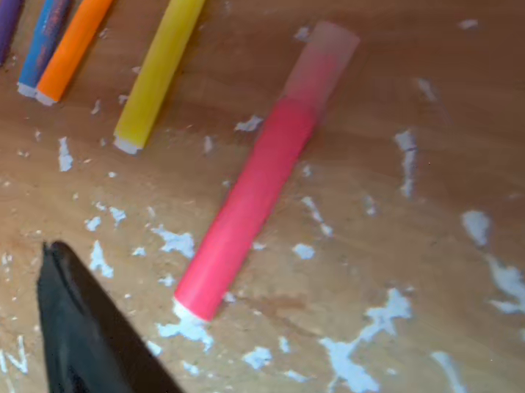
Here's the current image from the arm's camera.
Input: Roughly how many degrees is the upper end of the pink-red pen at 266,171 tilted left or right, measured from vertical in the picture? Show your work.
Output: Ends: upper 341,27; lower 192,312
Result: 28° right.
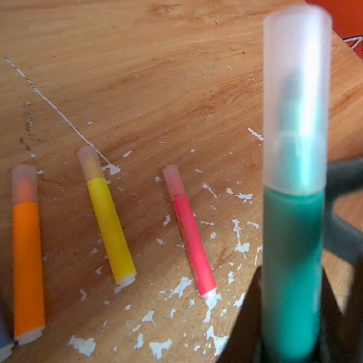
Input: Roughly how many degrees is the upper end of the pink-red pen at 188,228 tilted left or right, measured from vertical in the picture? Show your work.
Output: Ends: upper 168,165; lower 210,295
Result: 18° left.
